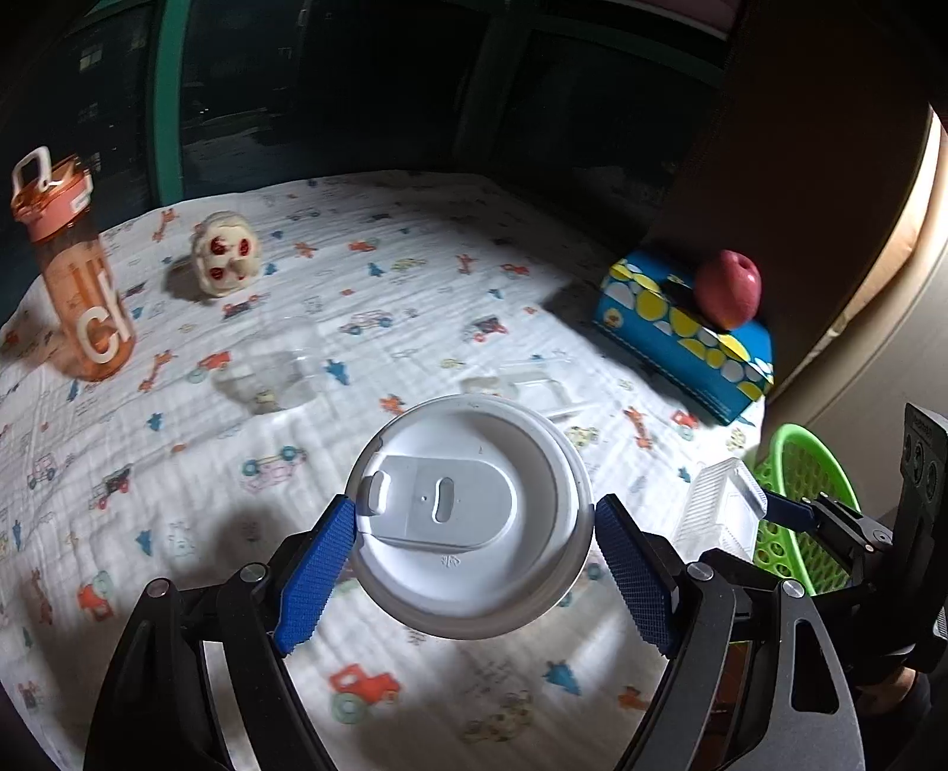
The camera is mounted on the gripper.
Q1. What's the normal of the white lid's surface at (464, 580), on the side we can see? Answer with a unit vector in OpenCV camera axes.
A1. x=-0.05, y=-0.46, z=-0.89

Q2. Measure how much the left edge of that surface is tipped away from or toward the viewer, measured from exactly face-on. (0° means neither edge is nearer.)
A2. 4 deg away from the viewer

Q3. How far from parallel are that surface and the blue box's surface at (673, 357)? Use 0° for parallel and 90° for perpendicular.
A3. 76 deg

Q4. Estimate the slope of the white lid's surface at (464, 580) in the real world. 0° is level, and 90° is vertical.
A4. 21 deg

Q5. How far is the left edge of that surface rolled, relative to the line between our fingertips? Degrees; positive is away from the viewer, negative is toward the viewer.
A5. 4

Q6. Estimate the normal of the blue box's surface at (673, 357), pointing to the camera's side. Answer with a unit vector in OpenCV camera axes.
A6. x=-0.64, y=0.56, z=-0.52

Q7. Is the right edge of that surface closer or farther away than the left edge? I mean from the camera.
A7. closer

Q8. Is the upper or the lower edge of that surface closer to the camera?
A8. the upper edge

